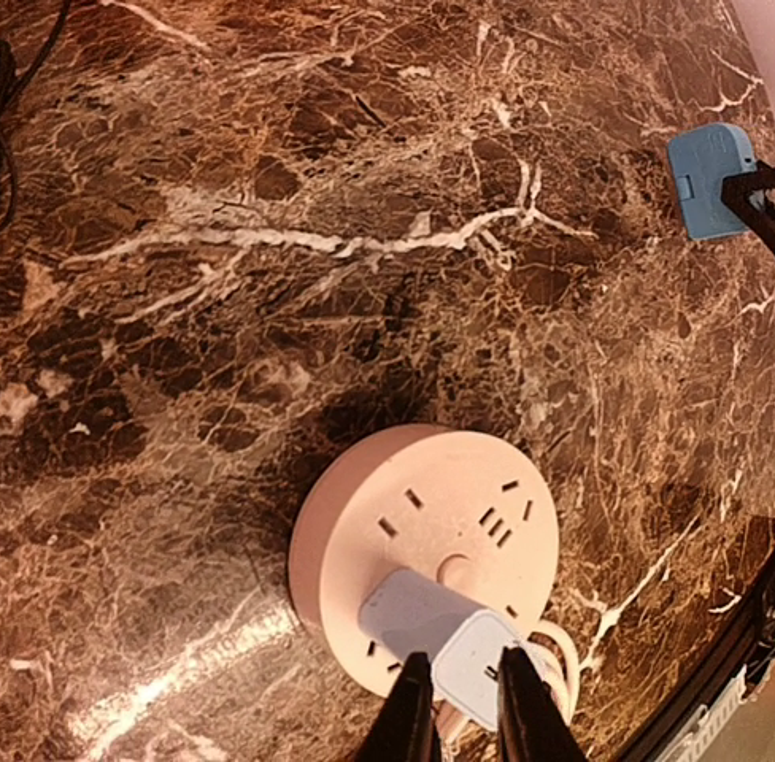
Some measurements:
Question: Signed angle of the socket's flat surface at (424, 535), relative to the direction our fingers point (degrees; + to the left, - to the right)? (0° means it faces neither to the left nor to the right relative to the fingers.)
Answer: -38

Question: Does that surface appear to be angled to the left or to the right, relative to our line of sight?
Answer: Right.

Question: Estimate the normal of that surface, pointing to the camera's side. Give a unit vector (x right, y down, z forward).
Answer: x=0.47, y=0.01, z=-0.88

